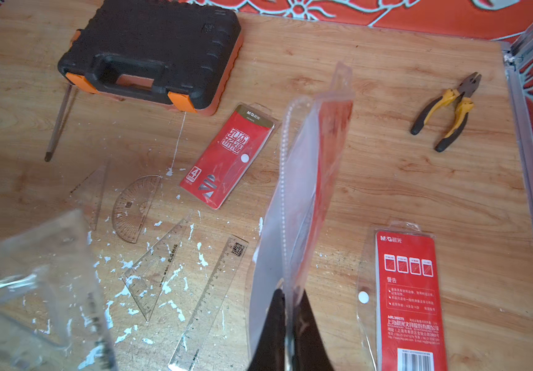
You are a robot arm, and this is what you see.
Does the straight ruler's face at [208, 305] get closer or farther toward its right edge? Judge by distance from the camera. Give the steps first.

Normal (right, down, forward): x=-0.14, y=-0.33, z=-0.93
Result: Closer

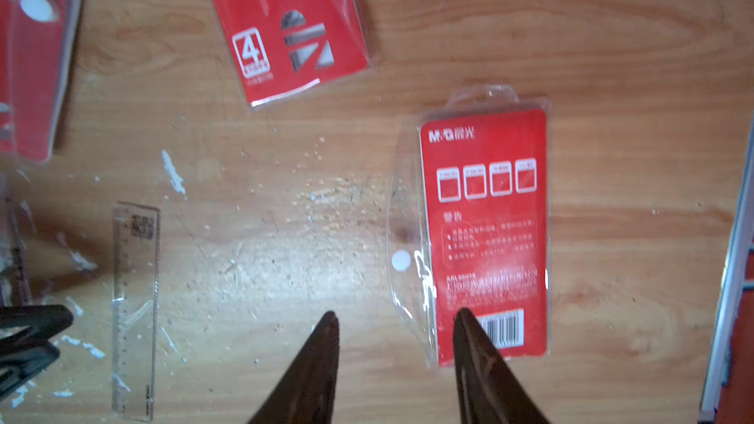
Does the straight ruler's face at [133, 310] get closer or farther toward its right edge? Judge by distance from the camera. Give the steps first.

Normal (right, down, forward): x=-0.07, y=0.33, z=-0.94
Result: Closer

